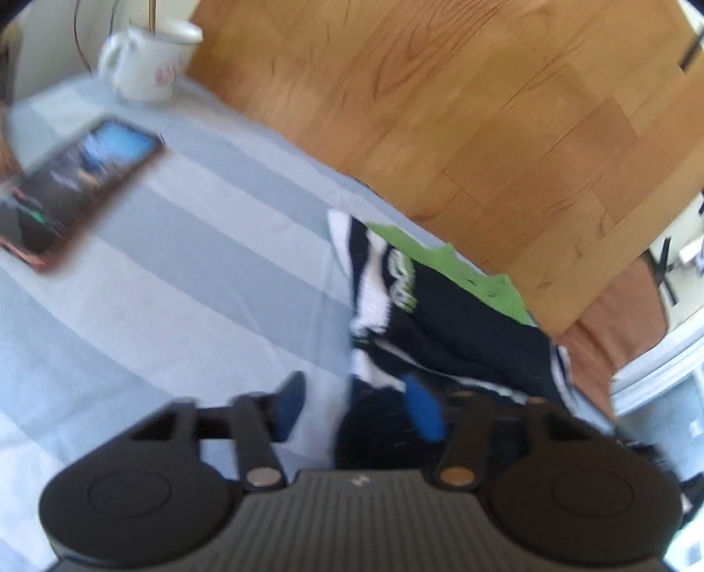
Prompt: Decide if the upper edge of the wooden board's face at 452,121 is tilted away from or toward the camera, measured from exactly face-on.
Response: Toward the camera

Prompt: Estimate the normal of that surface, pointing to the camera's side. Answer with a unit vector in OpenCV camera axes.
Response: (-0.12, 0.63, -0.77)

